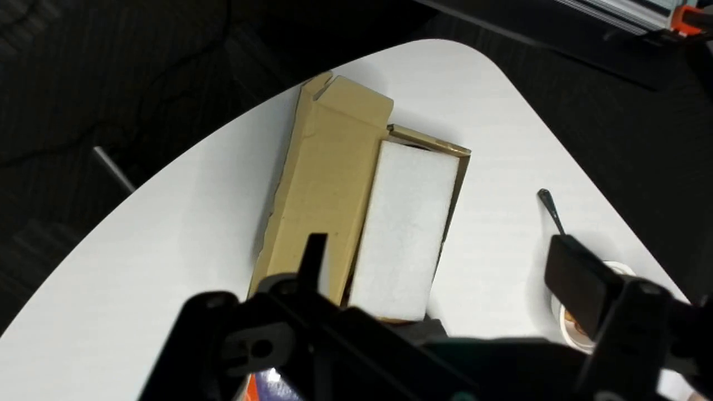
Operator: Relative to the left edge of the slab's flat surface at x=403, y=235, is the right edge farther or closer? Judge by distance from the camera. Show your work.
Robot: Normal (right, down, forward): x=0.24, y=0.14, z=-0.96
Result: farther
